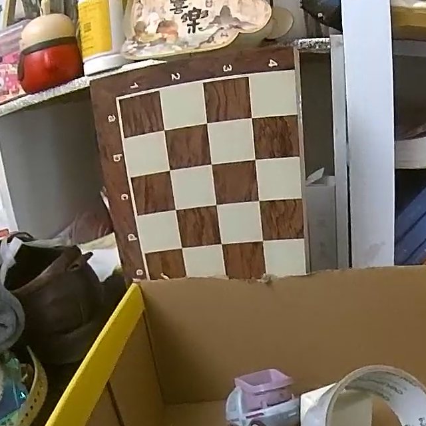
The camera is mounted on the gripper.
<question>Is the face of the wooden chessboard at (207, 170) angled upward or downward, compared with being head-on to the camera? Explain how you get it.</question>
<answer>Normal (right, down, forward): (-0.22, 0.25, -0.94)
Result: Down.</answer>
